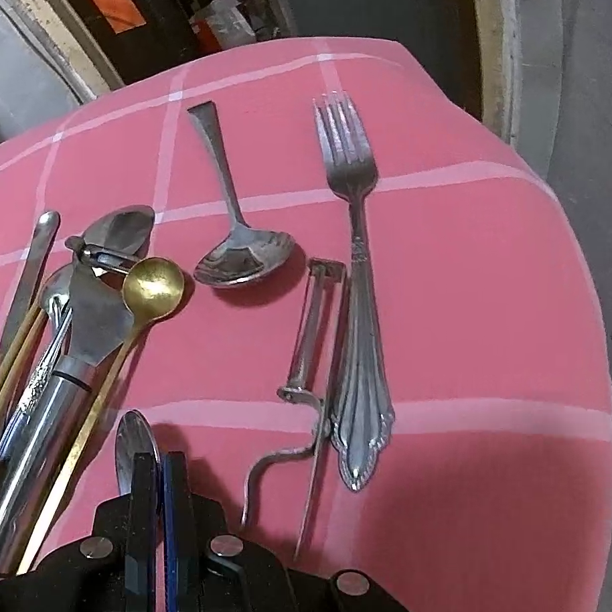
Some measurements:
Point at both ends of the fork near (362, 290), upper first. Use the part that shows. (335, 93) and (354, 490)
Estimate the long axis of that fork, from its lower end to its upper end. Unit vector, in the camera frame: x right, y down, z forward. x=0.06, y=-0.82, z=0.57
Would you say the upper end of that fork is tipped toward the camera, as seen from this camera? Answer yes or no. No
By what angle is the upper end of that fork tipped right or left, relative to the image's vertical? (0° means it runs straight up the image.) Left by 3 degrees
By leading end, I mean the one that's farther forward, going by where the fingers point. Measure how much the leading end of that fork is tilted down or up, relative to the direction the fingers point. Up by 51 degrees
